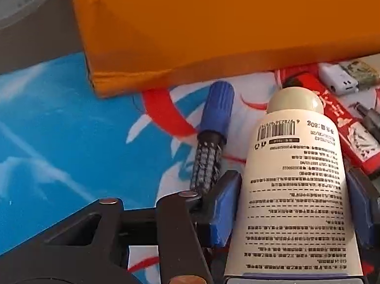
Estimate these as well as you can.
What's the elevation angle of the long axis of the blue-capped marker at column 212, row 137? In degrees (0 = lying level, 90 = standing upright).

3°

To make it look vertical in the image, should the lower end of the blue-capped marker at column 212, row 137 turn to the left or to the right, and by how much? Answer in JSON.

{"turn": "right", "degrees": 12}

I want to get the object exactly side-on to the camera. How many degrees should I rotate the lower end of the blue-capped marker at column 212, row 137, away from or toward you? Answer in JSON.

{"turn": "away", "degrees": 36}

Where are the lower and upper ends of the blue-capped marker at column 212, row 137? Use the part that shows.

column 201, row 193 and column 224, row 80

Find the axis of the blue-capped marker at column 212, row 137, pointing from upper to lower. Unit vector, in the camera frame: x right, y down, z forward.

[-0.21, 0.81, -0.55]

